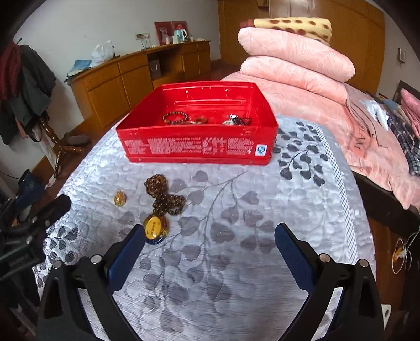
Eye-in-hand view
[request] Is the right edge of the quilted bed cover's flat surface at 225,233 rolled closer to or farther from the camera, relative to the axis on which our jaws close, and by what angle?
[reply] 3 degrees closer
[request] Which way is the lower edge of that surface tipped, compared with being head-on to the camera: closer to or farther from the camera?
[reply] Closer
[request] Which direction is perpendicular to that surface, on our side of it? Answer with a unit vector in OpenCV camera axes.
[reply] [-0.05, -0.68, -0.73]
